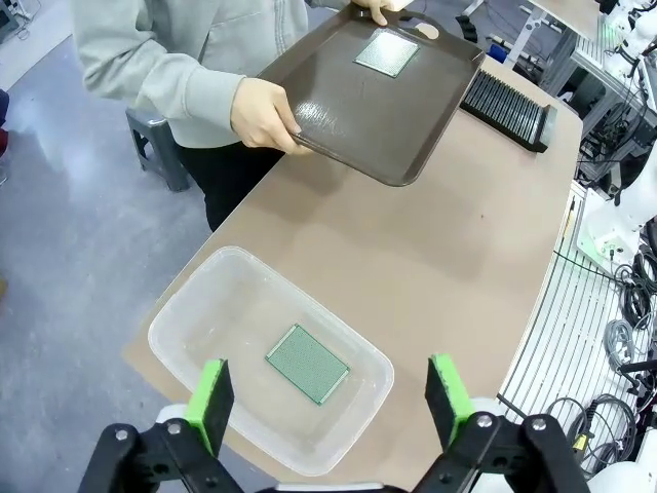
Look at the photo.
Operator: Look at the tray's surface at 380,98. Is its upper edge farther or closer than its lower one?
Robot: Farther.
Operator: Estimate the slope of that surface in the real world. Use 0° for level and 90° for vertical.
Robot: 7°.
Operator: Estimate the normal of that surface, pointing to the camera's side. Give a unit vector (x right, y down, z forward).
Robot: (-0.02, -0.41, -0.91)
